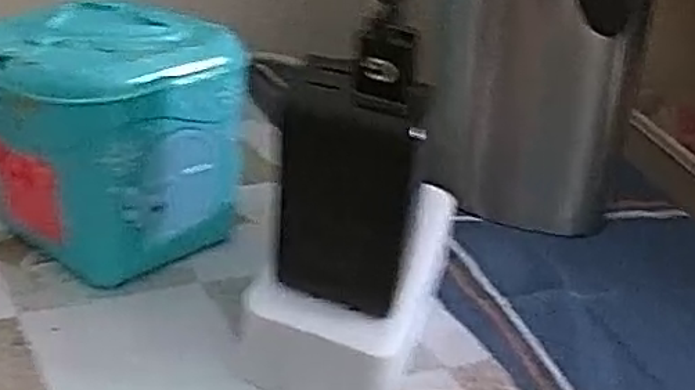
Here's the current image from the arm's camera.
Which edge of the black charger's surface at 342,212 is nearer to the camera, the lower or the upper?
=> Upper.
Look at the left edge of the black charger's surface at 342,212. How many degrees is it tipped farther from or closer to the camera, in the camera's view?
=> Farther by 14°.
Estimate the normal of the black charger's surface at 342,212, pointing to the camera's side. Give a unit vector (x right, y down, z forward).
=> x=-0.20, y=0.46, z=-0.86
